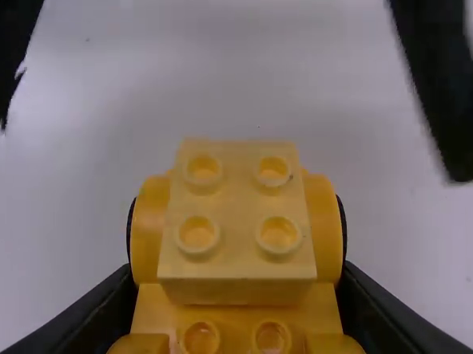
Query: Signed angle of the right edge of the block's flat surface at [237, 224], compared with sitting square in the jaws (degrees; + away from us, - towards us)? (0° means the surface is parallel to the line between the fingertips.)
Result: -1
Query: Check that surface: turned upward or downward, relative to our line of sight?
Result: Upward
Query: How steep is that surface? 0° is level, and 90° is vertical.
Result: 2°
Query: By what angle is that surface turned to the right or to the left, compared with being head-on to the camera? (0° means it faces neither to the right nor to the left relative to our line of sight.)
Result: 2° to the left
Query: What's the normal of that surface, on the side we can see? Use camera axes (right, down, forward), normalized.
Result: (-0.04, -0.58, -0.81)
